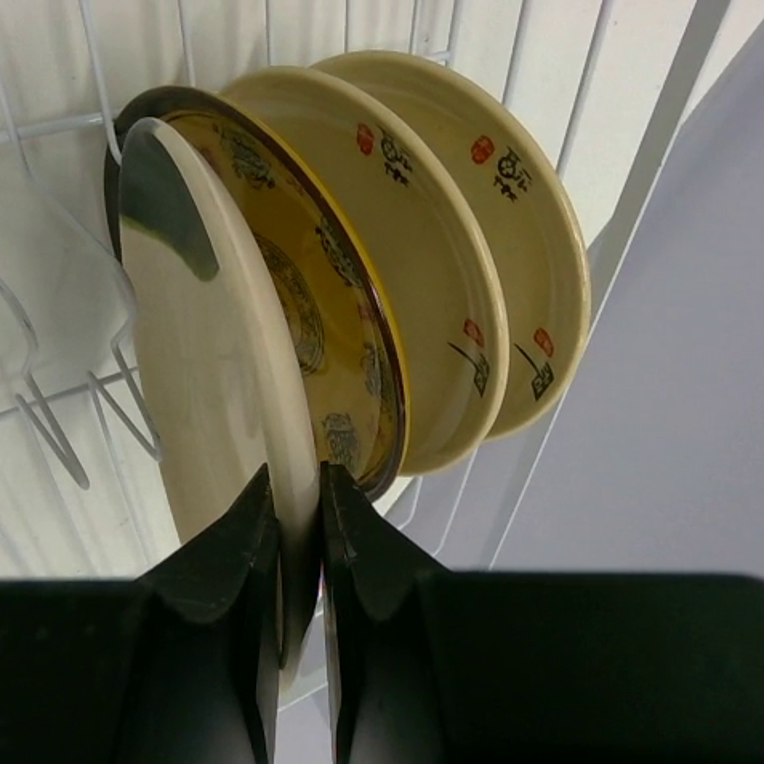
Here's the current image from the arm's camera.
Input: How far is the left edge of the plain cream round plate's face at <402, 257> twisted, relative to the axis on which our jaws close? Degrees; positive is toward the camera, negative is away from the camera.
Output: -37
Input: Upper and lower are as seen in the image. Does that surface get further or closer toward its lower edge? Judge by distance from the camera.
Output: Further
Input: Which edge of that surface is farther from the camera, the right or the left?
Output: Left
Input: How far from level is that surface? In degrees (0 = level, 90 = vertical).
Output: 66 deg
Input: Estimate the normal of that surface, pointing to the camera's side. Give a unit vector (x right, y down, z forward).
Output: [-0.52, 0.45, -0.73]
